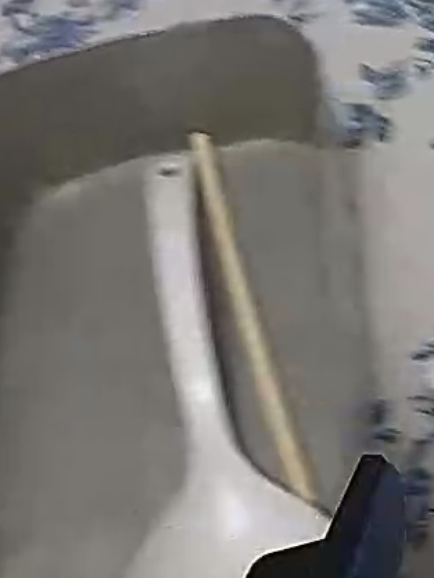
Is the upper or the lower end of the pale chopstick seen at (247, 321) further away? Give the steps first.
Ends: upper (196, 133); lower (309, 505)
Axis, lower to upper (right, down, forward): [-0.22, -0.80, 0.56]
Result: upper
